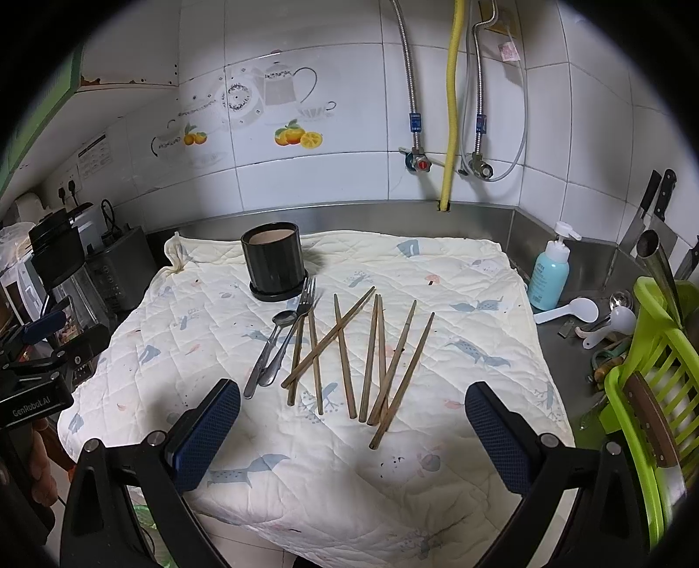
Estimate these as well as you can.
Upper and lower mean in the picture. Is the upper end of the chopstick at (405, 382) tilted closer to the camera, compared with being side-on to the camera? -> no
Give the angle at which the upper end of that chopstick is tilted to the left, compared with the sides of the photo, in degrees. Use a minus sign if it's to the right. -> -24
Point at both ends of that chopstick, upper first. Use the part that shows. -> (433, 312) and (373, 449)
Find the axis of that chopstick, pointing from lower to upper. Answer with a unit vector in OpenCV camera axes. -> [0.45, -0.47, 0.76]
